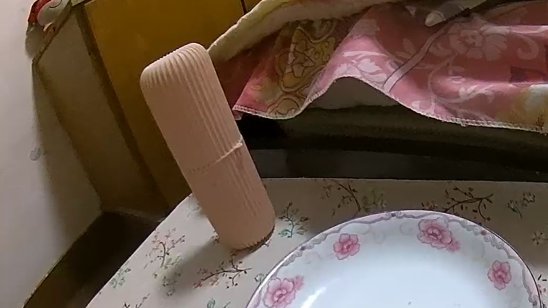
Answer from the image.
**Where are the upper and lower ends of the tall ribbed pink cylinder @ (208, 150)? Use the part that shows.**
(167, 53) and (256, 245)

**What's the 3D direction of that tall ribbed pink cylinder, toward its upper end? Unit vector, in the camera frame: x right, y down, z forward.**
x=-0.35, y=-0.85, z=-0.40

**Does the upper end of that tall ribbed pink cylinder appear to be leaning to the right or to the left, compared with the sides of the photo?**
Left.

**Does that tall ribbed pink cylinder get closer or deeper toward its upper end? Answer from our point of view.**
Closer.

